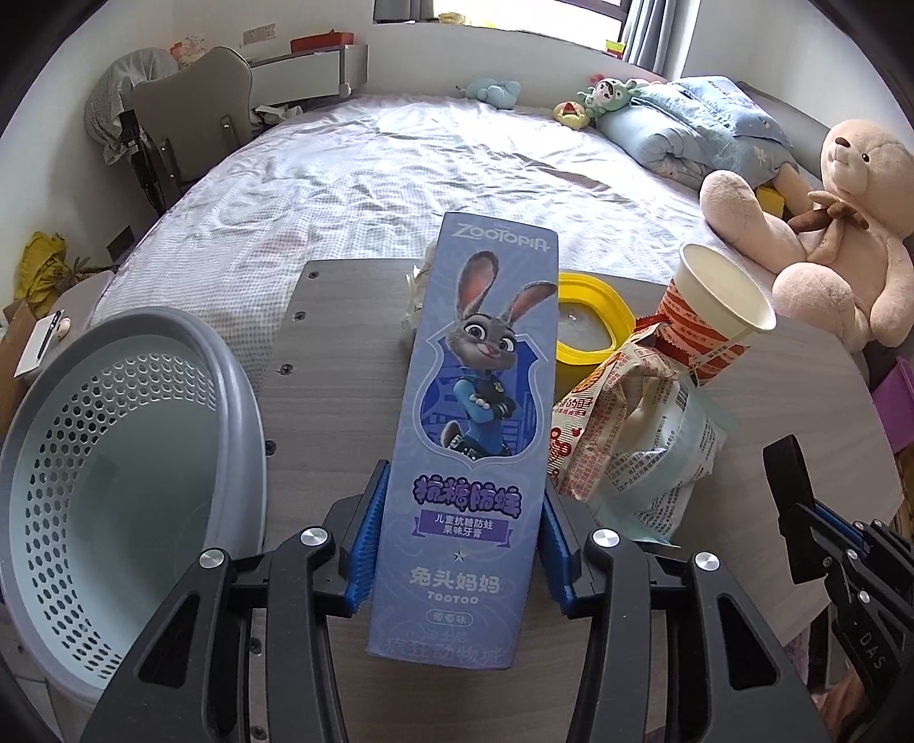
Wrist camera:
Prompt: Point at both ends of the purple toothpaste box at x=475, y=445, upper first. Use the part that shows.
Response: x=509, y=219 and x=433, y=667

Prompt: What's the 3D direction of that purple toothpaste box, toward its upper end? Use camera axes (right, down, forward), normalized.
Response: x=0.17, y=-0.93, z=0.33

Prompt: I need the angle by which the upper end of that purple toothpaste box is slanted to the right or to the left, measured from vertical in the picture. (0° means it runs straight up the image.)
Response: Right by 10 degrees

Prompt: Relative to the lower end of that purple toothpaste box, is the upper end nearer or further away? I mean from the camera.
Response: Further away

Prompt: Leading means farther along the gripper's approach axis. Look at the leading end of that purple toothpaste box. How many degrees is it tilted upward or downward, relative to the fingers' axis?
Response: Up by 59 degrees

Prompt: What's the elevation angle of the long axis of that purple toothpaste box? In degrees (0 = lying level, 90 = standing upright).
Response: 18 degrees

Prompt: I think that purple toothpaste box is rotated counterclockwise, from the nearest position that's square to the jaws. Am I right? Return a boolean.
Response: False

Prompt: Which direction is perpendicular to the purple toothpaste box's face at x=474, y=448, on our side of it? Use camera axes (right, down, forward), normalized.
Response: x=0.05, y=-0.32, z=-0.95

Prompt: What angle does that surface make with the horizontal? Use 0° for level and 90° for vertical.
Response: 18 degrees

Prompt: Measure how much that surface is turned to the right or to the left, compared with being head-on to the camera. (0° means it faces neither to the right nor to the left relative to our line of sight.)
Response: Right by 6 degrees

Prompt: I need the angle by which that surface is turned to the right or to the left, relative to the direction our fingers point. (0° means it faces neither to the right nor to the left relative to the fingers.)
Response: Right by 3 degrees

